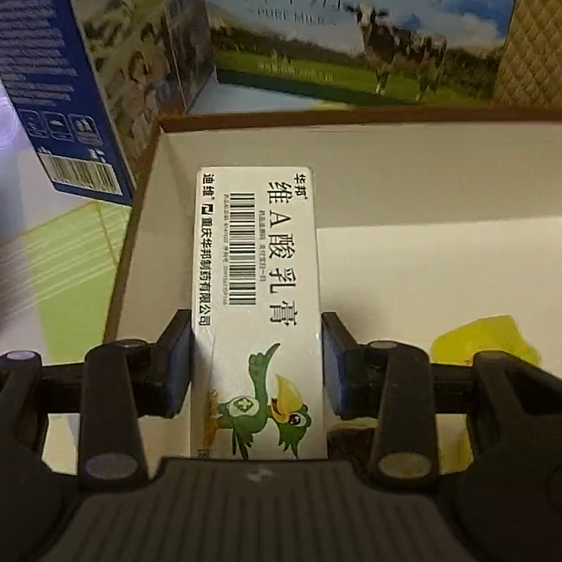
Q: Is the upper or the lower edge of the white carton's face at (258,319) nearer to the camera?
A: the lower edge
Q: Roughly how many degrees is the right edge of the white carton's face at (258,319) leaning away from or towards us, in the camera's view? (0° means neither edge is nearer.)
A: 2 deg away from us
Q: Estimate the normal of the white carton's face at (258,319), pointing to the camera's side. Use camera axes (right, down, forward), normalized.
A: (0.08, -0.31, -0.95)
